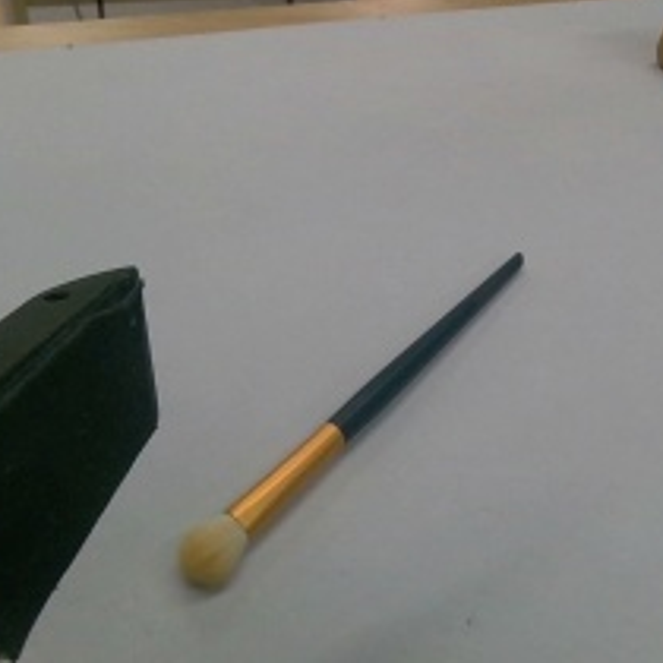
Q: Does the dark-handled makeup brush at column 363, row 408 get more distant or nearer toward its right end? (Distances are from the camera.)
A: More distant.
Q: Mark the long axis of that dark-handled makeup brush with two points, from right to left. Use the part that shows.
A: column 521, row 256 and column 186, row 577
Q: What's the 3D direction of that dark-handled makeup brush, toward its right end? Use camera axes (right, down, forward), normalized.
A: x=0.62, y=-0.49, z=0.61
